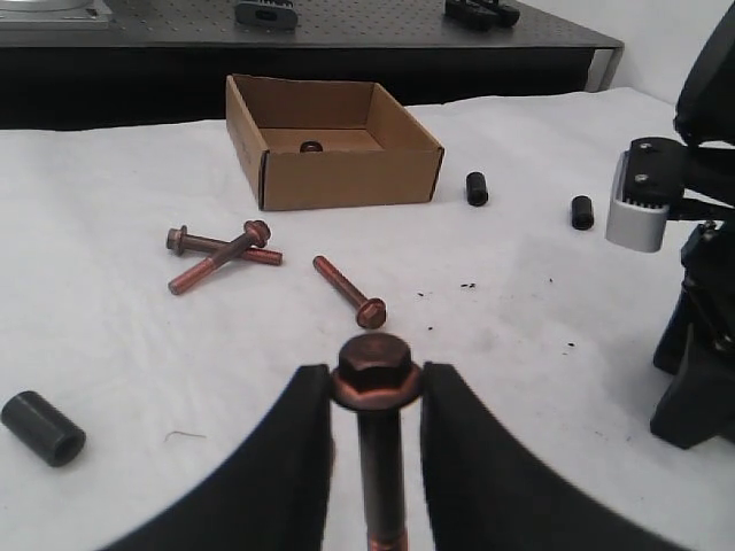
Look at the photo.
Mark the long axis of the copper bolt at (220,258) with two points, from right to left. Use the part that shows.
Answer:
(267,226) and (170,291)
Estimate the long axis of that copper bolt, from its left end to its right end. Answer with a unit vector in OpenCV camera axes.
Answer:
x=0.63, y=-0.54, z=0.55
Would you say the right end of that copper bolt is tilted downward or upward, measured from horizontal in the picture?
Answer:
Up.
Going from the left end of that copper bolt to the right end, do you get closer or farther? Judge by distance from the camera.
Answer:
Farther.
